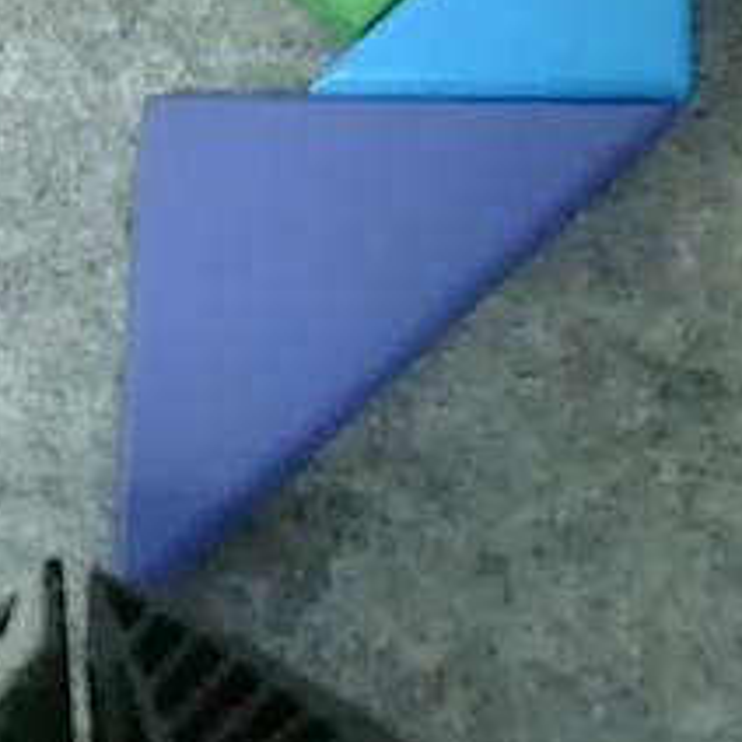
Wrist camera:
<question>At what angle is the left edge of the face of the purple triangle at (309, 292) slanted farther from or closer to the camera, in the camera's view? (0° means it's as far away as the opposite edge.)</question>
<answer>Farther by 3 degrees</answer>
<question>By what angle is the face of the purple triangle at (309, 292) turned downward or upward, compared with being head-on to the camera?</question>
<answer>Up by 15 degrees</answer>
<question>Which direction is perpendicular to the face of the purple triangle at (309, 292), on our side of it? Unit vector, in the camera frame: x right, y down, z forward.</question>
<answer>x=0.00, y=-0.20, z=-0.98</answer>
